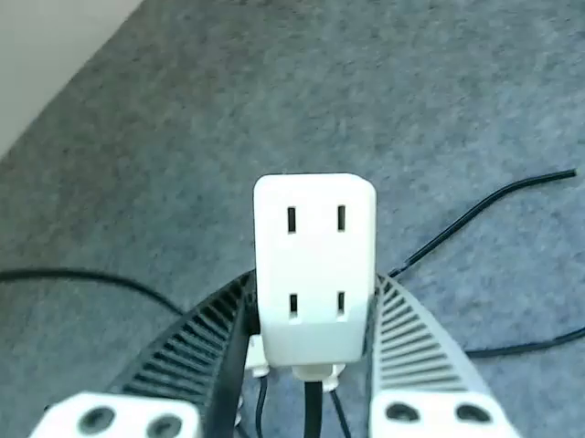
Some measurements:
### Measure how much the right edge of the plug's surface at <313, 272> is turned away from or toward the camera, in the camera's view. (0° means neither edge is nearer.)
0 degrees

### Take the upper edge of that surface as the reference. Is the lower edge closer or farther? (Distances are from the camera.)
Farther

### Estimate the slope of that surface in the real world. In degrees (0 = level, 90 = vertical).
19 degrees

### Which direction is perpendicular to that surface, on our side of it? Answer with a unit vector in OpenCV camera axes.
(-0.05, 0.27, -0.96)

